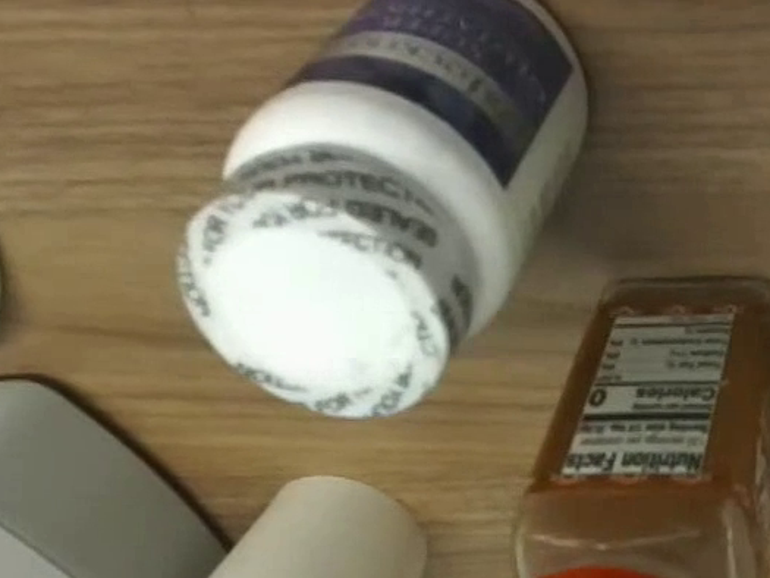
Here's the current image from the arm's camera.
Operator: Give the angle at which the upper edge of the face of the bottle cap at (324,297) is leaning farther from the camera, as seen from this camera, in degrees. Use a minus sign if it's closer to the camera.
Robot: -37
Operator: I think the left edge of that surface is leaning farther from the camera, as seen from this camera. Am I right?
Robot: Yes
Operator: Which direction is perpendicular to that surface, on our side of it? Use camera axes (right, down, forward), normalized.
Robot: (-0.34, 0.55, -0.76)
